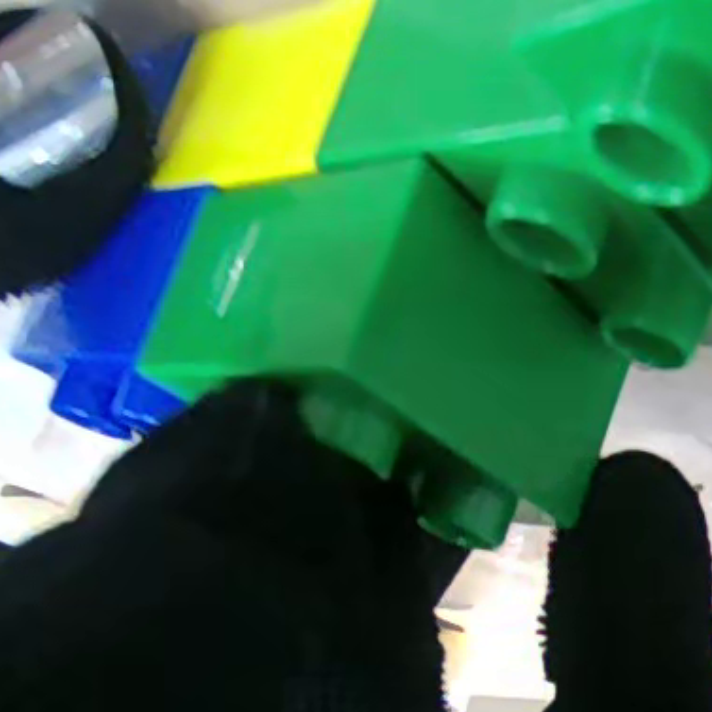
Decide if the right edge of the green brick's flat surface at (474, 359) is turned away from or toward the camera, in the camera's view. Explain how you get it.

Normal (right, down, forward): [0.52, 0.00, -0.85]
Result: away

